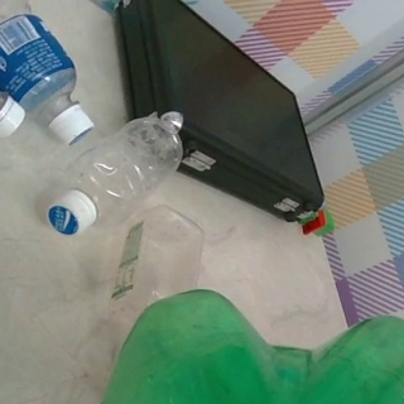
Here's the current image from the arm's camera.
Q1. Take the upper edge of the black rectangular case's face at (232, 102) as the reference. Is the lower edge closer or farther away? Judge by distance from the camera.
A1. Closer.

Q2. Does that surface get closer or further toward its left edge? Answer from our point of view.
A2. Closer.

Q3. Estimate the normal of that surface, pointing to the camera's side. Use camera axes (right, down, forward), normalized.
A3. [0.71, -0.45, -0.54]

